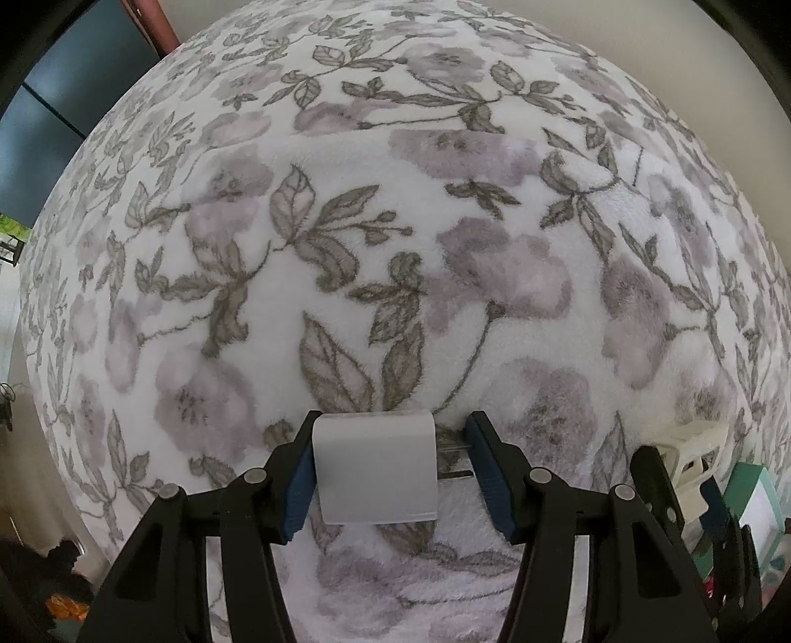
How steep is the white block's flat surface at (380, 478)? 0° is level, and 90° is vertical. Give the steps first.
Normal (right, down, forward): x=0.01, y=-0.08, z=-1.00
Up: x=-0.05, y=-0.20, z=-0.98
Result: 8°
